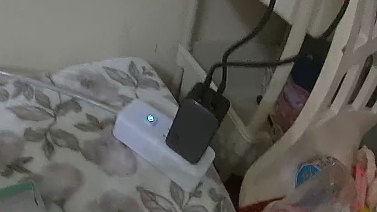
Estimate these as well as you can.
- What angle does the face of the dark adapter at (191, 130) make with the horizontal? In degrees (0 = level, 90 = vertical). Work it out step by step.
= Normal (right, down, forward): x=-0.38, y=0.49, z=-0.79
Up: x=0.32, y=-0.72, z=-0.62
Result: 89°
